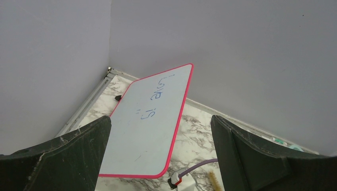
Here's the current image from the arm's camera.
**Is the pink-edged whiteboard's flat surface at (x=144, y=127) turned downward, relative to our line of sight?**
No

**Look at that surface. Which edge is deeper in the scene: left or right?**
The left edge

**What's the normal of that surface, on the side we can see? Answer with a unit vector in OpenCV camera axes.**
(-0.47, -0.72, -0.51)

